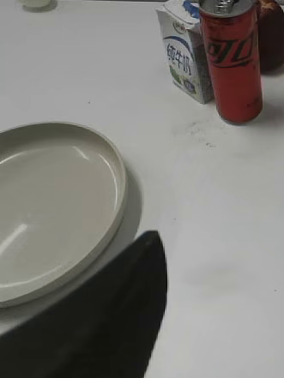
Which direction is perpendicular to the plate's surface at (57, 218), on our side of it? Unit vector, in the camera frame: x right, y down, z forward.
[-0.30, -0.59, -0.75]
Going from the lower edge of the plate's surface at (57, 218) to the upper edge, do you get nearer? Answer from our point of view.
no
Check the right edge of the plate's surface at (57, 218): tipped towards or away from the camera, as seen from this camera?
towards
